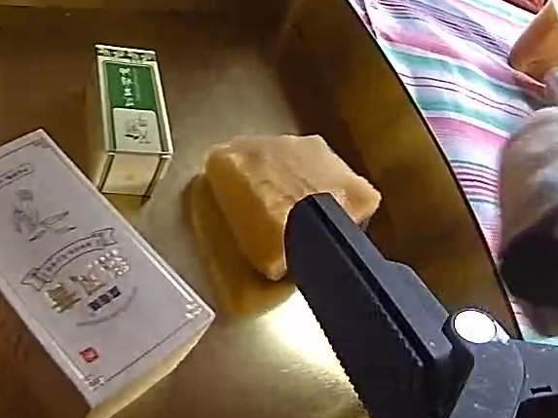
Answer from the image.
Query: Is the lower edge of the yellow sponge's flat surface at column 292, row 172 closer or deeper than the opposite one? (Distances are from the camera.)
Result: Closer.
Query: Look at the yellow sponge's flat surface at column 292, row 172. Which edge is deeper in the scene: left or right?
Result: Right.
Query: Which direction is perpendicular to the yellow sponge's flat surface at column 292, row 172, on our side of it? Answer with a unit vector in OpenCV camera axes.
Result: (0.25, -0.65, -0.72)
